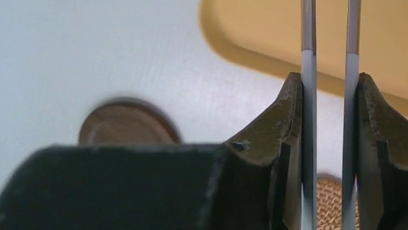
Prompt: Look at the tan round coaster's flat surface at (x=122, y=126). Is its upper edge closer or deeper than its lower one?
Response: closer

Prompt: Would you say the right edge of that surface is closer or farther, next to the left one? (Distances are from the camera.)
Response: closer

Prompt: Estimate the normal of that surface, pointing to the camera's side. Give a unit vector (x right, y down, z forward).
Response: [-0.42, 0.39, -0.82]

